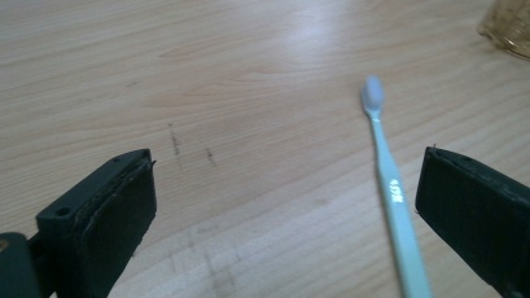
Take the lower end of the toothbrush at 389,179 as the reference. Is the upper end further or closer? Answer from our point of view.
further
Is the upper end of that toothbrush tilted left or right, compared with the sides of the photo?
left
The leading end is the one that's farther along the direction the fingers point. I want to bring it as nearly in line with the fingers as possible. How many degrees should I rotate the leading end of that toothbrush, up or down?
turn it 39 degrees down
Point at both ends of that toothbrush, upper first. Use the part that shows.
366,77 and 416,297
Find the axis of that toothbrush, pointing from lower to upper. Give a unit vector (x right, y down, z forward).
x=0.04, y=-0.84, z=0.54
